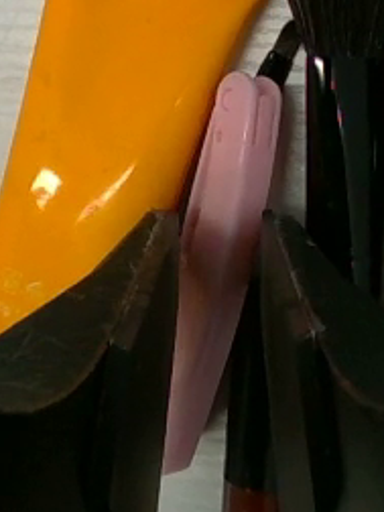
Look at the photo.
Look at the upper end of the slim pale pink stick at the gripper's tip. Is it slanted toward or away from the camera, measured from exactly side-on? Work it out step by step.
Ends: upper (x=253, y=74); lower (x=174, y=476)
Axis, lower to upper (right, down, forward): x=0.19, y=-0.96, z=-0.22
Result: Toward.
